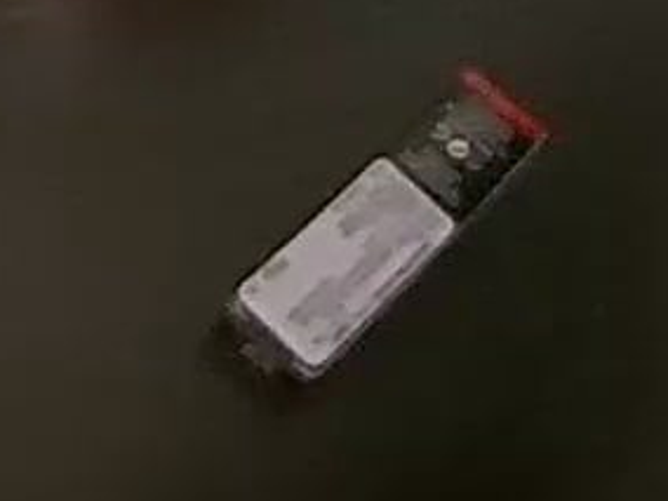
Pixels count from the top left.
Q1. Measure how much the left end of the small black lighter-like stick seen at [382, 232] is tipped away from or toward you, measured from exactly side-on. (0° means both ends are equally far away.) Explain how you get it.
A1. Ends: left [248, 361]; right [512, 97]
Axis, right to left (right, down, forward): x=-0.65, y=0.66, z=-0.37
Result: 24° toward me

